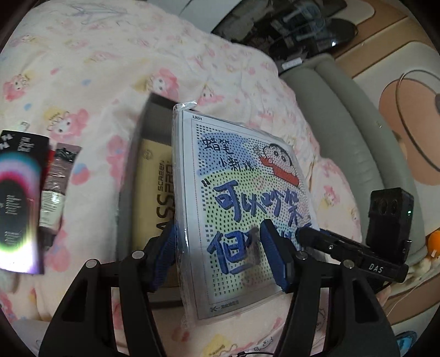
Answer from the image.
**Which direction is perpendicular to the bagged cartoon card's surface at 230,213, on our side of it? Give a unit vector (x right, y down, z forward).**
x=0.51, y=-0.37, z=-0.78

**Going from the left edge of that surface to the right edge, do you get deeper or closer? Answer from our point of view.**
deeper

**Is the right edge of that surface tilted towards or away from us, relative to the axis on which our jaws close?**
away from us

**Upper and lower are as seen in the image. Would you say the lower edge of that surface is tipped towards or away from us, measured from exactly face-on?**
towards us

